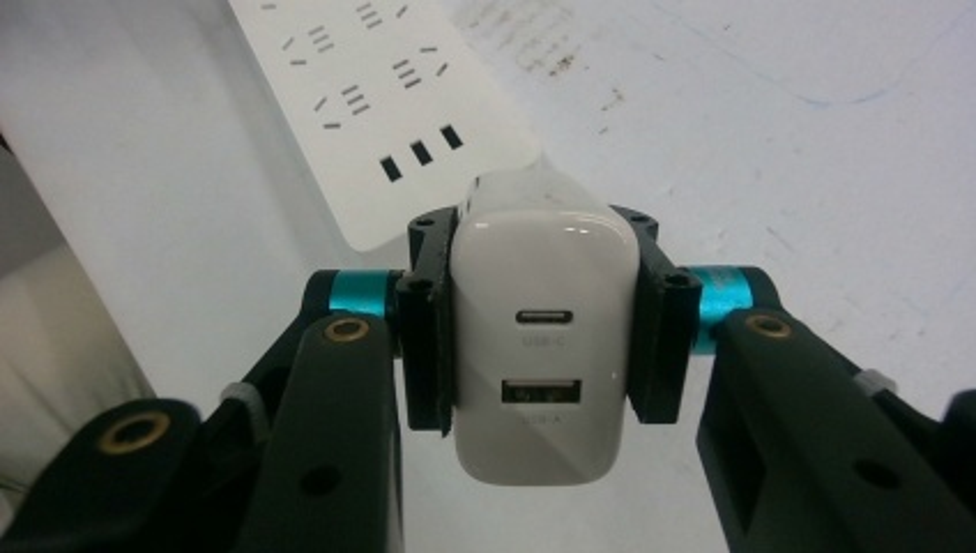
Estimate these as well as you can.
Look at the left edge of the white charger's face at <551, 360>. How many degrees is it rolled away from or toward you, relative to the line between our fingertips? Away from me by 3°
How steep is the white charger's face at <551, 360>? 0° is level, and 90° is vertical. 38°
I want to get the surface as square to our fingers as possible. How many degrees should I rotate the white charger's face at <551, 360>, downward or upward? 0°
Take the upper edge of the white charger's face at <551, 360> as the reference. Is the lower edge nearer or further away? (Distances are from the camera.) Further away
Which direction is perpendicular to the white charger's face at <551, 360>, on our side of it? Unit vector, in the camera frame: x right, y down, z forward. x=-0.04, y=0.30, z=-0.95
